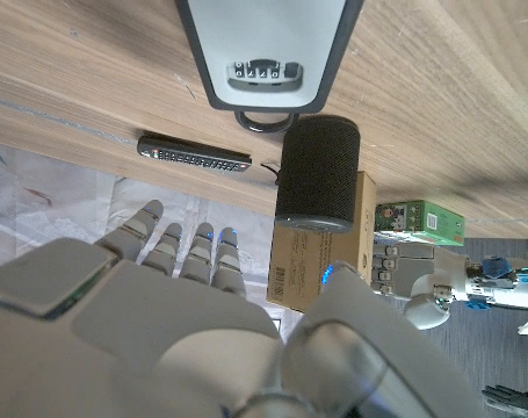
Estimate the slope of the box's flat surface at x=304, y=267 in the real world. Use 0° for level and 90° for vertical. 90 degrees.
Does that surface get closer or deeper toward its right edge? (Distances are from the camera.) Closer.
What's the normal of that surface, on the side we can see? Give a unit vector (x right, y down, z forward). [-0.54, -0.22, -0.81]
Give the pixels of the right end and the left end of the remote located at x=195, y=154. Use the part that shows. x=250, y=165 and x=137, y=142
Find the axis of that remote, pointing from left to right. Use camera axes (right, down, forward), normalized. [0.91, 0.15, 0.38]
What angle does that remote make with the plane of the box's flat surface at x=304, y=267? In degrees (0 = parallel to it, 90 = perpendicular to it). 57 degrees.
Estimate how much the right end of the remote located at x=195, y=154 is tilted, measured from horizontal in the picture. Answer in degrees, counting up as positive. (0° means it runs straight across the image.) -12
